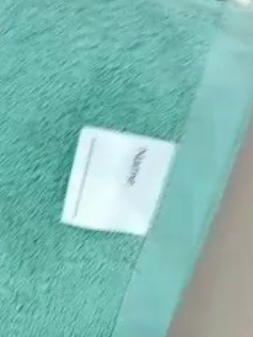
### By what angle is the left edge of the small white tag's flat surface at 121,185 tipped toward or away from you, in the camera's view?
toward me by 3°

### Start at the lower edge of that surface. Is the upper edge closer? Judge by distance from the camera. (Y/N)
Y

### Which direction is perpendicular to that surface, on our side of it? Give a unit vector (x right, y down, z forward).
[0.05, 0.28, -0.96]

